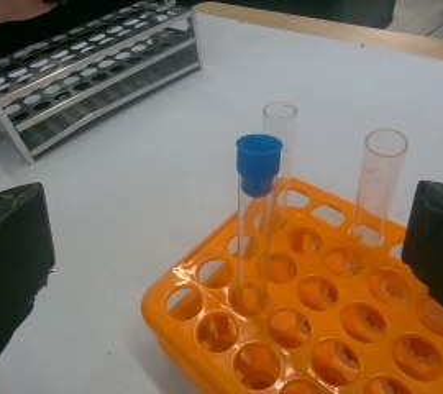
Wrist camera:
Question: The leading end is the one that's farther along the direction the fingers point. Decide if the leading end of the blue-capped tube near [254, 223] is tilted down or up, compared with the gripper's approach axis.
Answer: down

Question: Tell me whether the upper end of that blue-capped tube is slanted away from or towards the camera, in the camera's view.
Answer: towards the camera

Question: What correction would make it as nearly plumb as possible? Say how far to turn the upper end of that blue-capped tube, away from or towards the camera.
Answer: turn it 8 degrees towards the camera

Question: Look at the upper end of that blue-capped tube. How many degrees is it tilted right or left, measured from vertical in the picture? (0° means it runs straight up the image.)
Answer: 3 degrees right

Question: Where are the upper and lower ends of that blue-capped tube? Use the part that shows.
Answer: [259, 135] and [249, 315]

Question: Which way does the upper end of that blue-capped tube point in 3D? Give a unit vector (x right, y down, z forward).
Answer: [-0.01, -0.80, -0.60]

